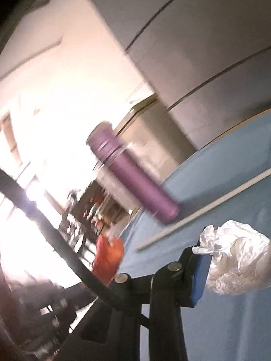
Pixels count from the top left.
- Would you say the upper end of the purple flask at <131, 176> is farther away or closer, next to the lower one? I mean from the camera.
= Closer
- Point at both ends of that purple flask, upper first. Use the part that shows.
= <93, 130> and <175, 218>
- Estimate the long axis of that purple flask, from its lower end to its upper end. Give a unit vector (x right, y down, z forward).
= (-0.70, -0.69, -0.18)
